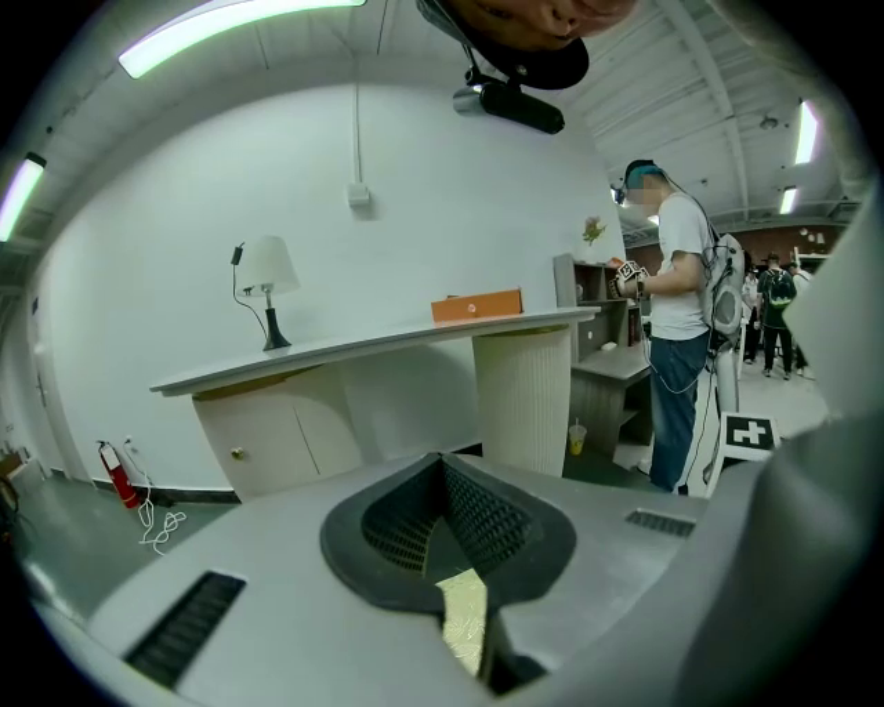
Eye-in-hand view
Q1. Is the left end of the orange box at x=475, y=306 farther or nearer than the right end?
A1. farther

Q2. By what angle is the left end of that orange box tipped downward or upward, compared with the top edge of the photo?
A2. 7 deg down

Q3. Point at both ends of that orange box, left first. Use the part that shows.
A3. x=432, y=312 and x=521, y=301

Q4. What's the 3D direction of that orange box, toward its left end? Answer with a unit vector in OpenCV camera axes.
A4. x=-0.93, y=0.06, z=0.37

